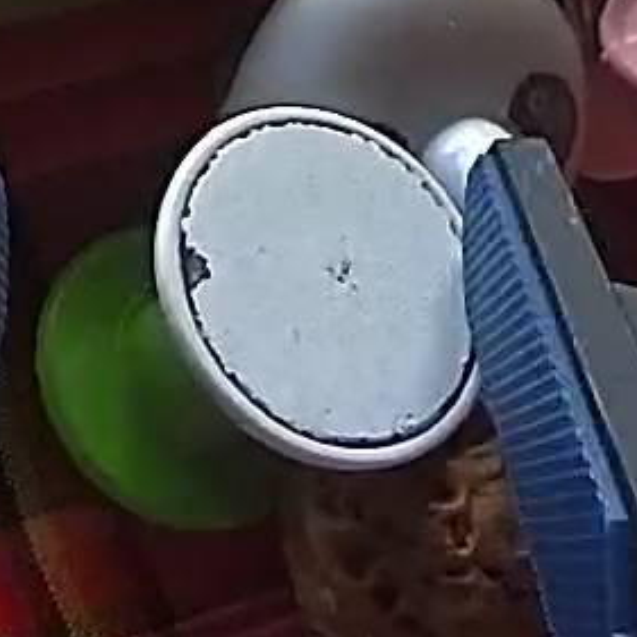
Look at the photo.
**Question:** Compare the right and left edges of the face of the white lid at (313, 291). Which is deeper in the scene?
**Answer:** Right.

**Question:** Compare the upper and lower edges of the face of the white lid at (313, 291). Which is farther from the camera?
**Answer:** Upper.

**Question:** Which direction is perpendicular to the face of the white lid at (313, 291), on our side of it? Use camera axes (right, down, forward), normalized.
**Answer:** [0.34, -0.33, -0.88]

